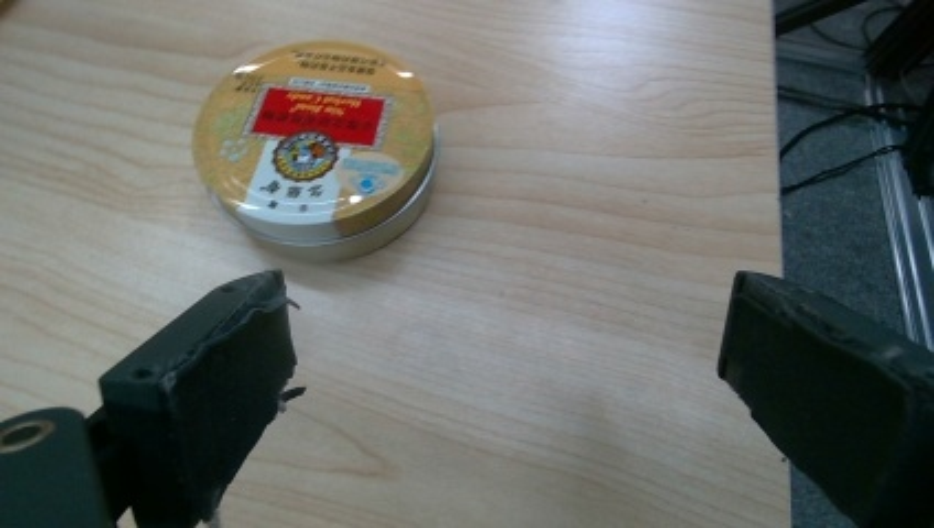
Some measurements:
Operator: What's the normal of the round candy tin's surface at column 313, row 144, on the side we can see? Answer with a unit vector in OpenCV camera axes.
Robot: (0.04, -0.43, -0.90)
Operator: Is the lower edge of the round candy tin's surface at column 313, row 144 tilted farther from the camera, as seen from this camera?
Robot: nope
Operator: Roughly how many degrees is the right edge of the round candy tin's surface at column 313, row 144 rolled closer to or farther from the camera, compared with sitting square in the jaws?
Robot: farther by 1 degree
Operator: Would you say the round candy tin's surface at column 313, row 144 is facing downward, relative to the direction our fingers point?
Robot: nope
